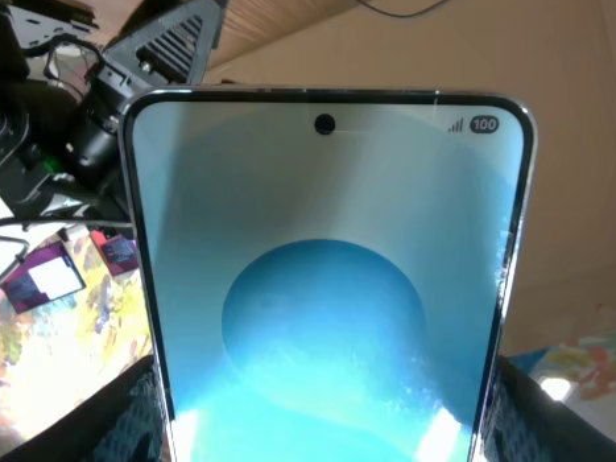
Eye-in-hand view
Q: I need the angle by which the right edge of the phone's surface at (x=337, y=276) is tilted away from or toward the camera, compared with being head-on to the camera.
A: 0 deg
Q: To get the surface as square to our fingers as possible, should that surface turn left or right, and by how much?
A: Turn it 1 deg right
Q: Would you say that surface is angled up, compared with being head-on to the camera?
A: Nope
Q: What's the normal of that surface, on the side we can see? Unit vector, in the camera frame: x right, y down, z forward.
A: (-0.07, 0.32, -0.94)
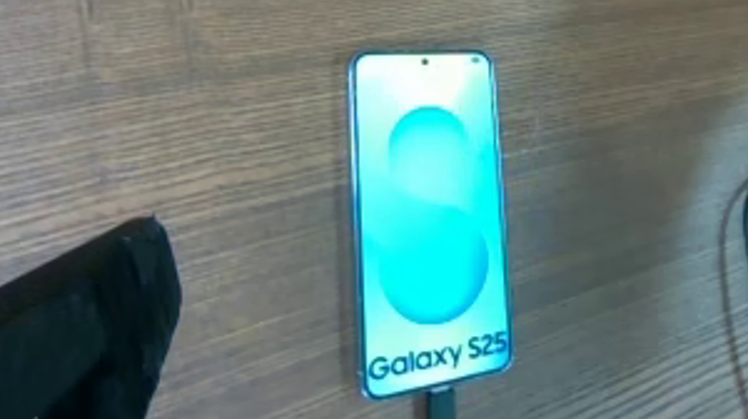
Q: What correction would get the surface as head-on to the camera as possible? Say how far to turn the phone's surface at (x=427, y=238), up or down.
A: Turn it 2 deg up
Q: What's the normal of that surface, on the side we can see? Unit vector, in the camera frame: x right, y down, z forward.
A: (0.30, 0.01, -0.95)
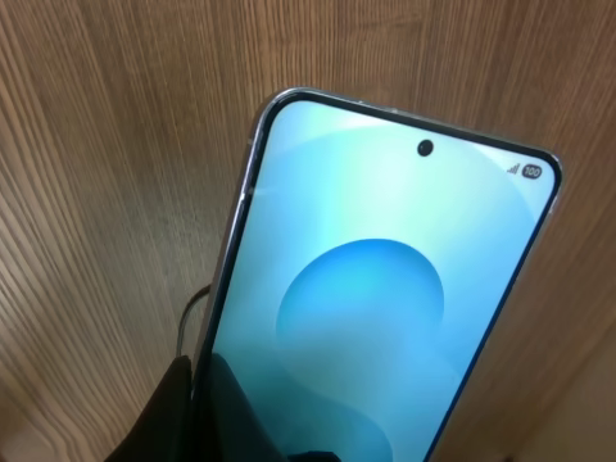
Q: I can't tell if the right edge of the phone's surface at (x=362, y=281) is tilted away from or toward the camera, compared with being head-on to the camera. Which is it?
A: Away
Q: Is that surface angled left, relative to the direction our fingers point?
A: Nope
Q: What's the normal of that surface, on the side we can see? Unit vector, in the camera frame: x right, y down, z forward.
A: (0.37, 0.30, -0.88)
